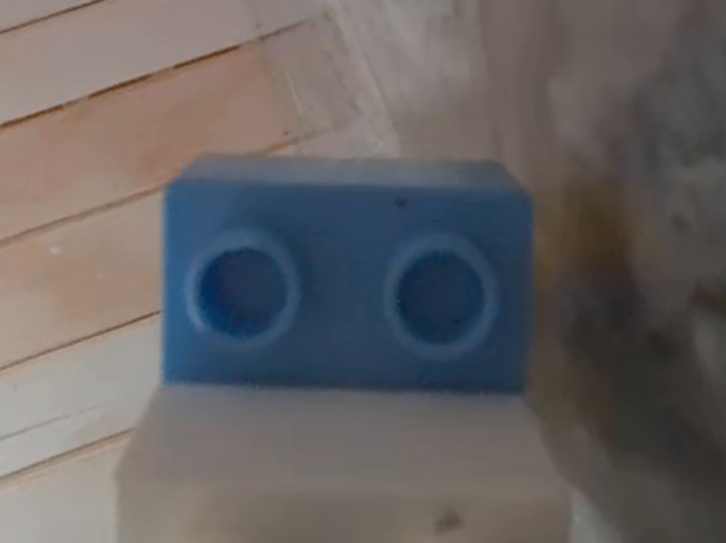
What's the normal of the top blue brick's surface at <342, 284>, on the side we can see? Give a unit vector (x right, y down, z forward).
[0.02, 0.15, -0.99]
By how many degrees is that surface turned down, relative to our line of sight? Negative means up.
9
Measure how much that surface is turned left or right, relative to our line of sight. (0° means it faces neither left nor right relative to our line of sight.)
0 deg.
